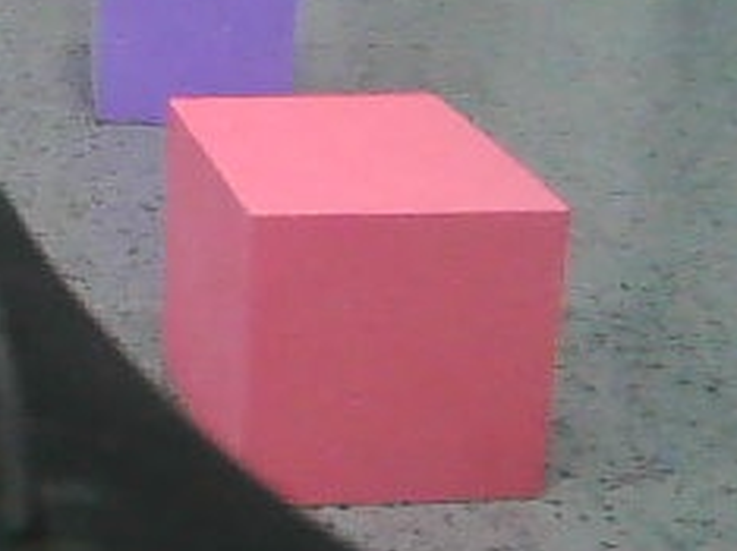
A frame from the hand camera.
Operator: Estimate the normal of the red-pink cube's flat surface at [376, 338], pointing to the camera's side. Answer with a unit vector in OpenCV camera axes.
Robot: (0.31, 0.45, -0.84)
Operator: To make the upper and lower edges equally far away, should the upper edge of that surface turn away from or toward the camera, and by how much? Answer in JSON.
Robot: {"turn": "away", "degrees": 30}
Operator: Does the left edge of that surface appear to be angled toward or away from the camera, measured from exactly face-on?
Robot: toward
